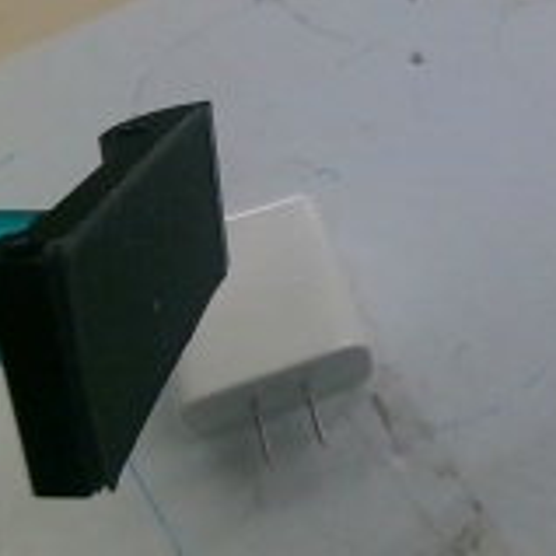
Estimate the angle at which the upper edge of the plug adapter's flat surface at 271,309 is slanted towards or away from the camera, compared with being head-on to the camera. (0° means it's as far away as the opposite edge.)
26° away
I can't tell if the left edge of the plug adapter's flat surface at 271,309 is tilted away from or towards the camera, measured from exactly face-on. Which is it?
away
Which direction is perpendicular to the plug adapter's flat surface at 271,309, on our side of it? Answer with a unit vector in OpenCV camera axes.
x=-0.15, y=-0.46, z=-0.87
